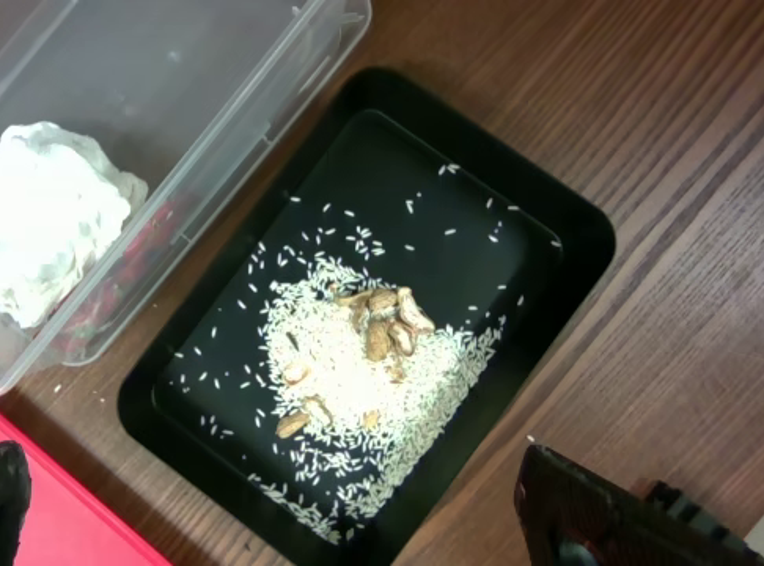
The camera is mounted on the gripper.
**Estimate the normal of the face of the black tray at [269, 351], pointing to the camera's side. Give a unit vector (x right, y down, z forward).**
(0.15, -0.06, -0.99)

